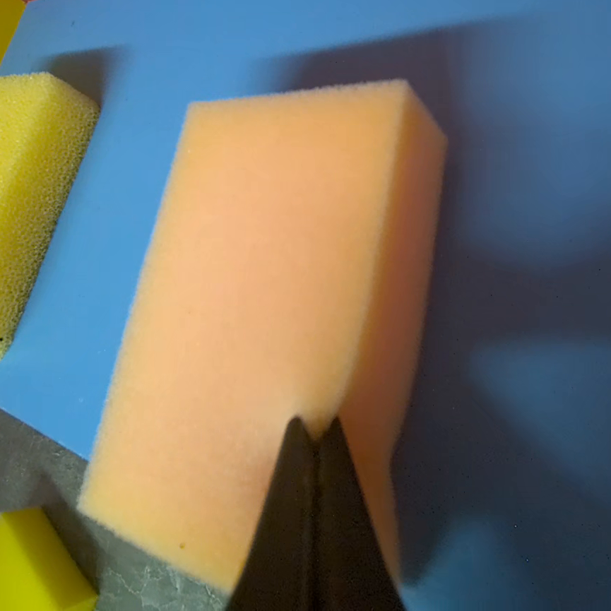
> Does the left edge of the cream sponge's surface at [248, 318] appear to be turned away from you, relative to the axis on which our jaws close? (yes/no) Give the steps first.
Normal (right, down, forward): x=-0.51, y=-0.14, z=-0.85
Line between the fingertips: x=1.00, y=-0.01, z=0.01
Result: Yes
